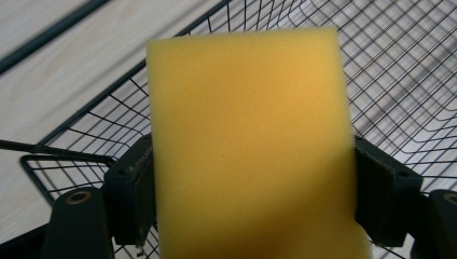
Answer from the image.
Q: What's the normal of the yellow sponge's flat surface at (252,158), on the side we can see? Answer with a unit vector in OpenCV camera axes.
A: [0.03, -0.06, -1.00]
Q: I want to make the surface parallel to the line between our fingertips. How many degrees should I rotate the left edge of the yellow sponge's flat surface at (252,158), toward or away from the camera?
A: turn it away from the camera by 2 degrees
